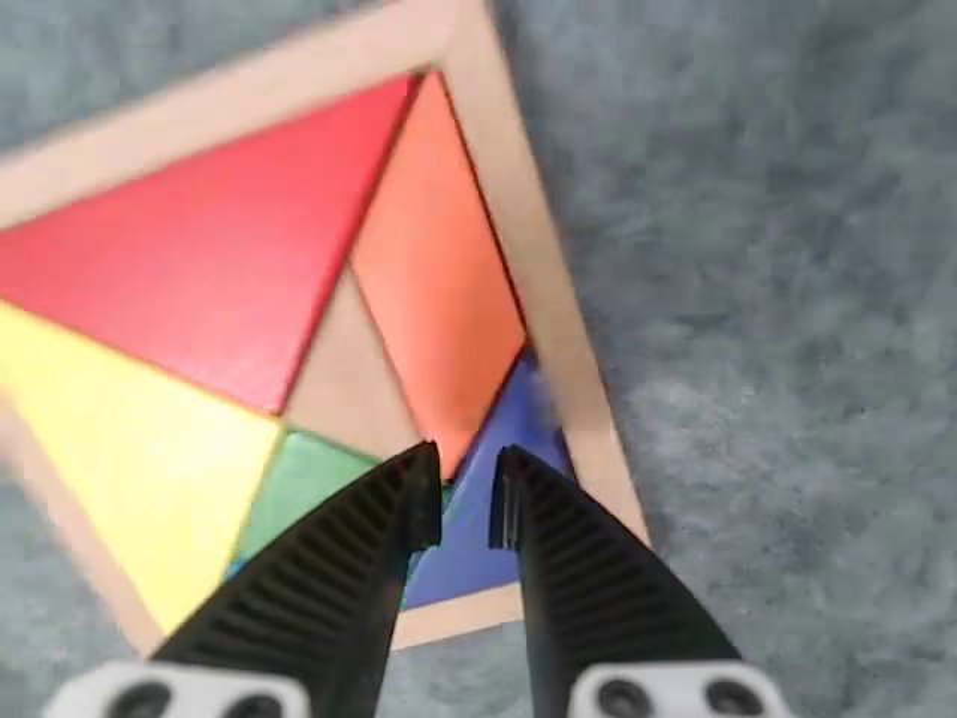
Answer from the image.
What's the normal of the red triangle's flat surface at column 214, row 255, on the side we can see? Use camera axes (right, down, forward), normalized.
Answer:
[-0.05, 0.36, -0.93]
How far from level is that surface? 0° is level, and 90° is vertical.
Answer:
1 degree.
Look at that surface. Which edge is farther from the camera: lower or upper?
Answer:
Lower.
